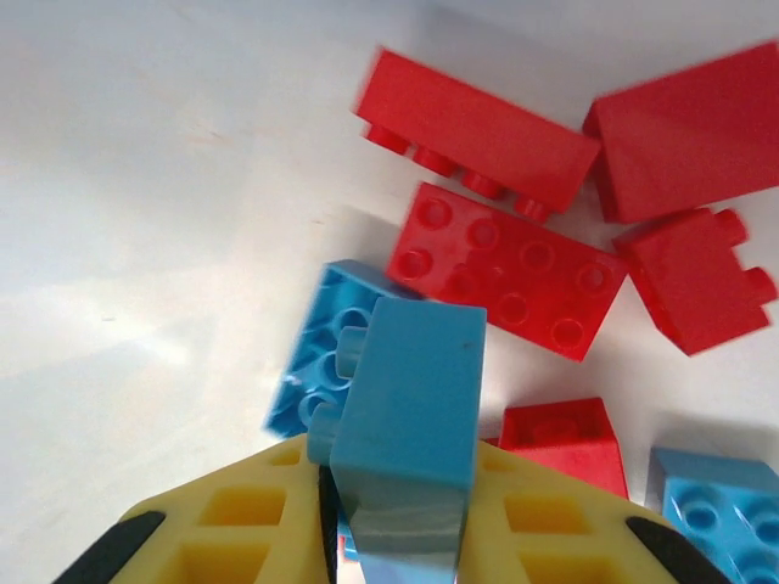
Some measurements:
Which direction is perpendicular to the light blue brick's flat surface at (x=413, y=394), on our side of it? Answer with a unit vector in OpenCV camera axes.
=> x=-0.05, y=-0.72, z=-0.69
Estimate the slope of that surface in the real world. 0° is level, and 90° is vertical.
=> 56 deg.
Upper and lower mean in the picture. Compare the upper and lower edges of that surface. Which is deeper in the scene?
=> The upper edge.
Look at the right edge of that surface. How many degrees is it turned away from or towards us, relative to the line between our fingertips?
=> 3 deg towards us.
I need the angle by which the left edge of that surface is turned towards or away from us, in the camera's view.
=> 1 deg away from us.
